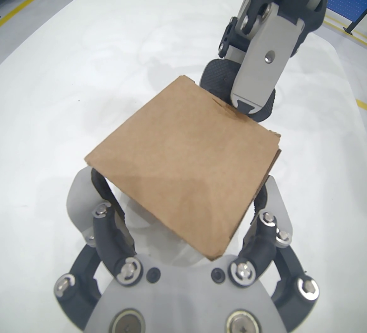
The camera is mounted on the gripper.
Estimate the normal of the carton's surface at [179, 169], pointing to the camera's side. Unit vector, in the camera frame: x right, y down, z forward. x=0.19, y=-0.29, z=-0.94
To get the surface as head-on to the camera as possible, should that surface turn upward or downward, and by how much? Turn it down by 16 degrees
